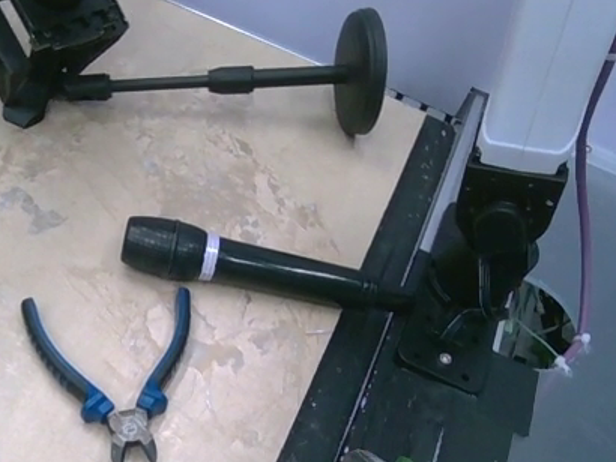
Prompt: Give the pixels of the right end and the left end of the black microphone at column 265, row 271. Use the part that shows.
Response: column 411, row 305 and column 124, row 238

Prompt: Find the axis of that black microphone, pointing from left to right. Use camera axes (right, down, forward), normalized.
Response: [0.93, 0.24, 0.28]

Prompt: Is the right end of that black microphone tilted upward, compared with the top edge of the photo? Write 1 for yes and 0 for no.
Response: 0

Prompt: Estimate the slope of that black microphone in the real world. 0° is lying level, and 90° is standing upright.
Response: 5°.

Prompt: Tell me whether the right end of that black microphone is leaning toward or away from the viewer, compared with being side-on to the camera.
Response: Away.

